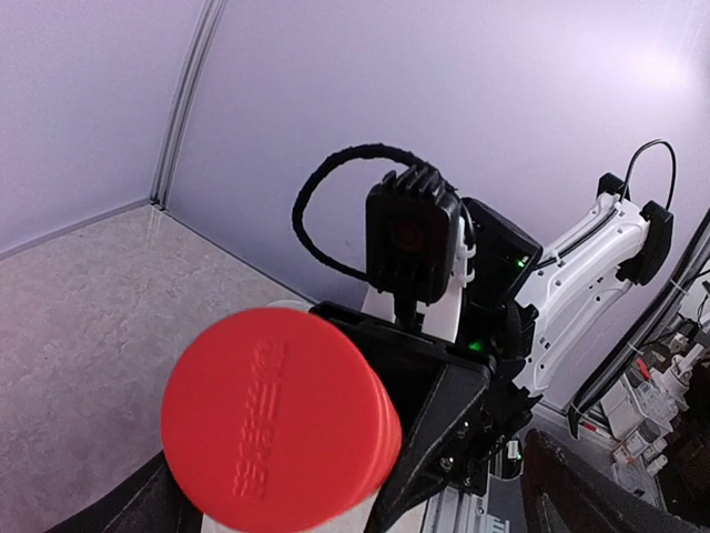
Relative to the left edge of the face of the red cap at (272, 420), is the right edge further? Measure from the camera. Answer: No
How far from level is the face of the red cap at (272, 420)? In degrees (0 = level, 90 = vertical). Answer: 46 degrees
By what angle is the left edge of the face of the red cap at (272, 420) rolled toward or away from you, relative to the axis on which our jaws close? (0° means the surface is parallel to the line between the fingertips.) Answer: Away from me by 7 degrees
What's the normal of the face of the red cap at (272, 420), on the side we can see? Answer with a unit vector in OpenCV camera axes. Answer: x=-0.14, y=-0.43, z=-0.89
